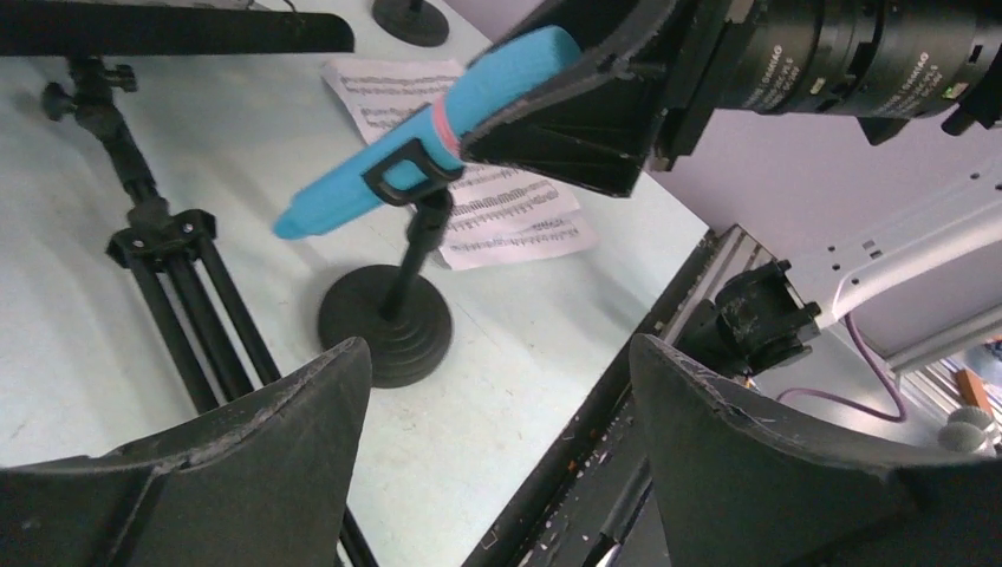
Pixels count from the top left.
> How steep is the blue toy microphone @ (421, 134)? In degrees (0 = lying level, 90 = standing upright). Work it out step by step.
Ends: right (570, 32); left (276, 235)
Axis, left to right (right, down, forward): (0.78, -0.32, -0.54)
Up: (0.39, -0.55, -0.74)
Result: 61 deg
